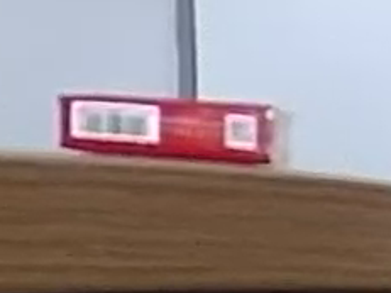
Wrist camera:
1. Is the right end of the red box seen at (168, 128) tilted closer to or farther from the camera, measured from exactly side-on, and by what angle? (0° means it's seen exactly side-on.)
15 degrees closer to the camera
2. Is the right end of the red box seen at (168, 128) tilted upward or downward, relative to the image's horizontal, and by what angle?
5 degrees downward
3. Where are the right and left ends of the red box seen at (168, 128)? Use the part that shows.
(276, 138) and (60, 121)
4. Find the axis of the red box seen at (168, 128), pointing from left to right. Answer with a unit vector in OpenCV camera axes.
[0.97, 0.05, -0.23]
